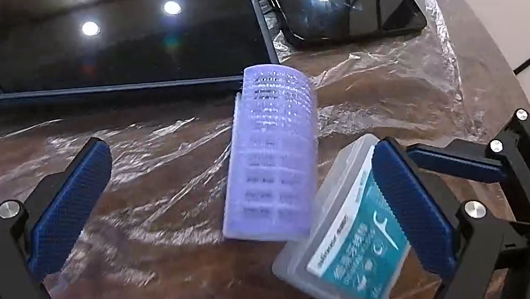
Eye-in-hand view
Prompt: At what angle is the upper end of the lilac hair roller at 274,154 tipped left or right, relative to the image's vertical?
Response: right by 4 degrees

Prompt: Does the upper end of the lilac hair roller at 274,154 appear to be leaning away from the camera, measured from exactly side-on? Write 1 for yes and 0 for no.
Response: 1

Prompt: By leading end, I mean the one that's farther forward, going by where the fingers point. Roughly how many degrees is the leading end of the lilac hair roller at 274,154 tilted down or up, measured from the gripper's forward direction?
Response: up by 43 degrees

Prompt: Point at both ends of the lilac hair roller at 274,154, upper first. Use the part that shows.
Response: 279,64 and 267,242

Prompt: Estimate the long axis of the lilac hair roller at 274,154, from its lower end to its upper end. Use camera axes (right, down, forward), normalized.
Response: (0.07, -0.96, 0.26)

